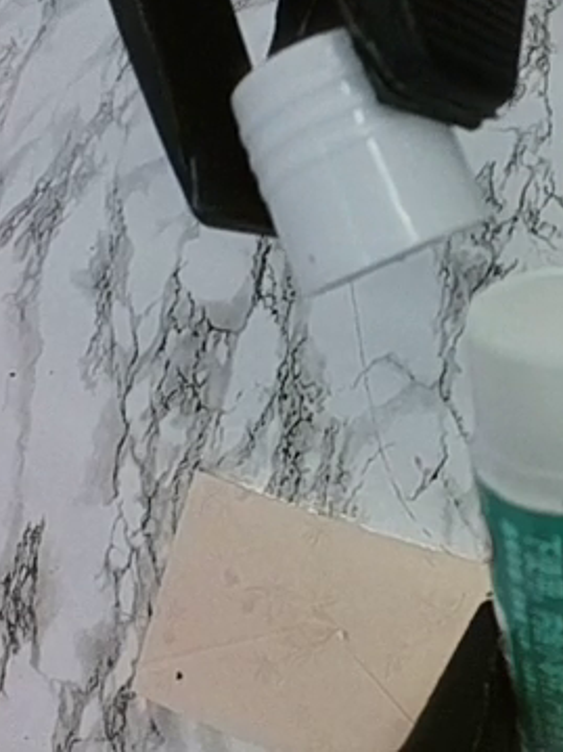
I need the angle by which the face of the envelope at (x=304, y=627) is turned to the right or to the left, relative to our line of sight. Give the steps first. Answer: Normal (right, down, forward): (-0.27, -0.32, -0.91)
Result: 15 deg left
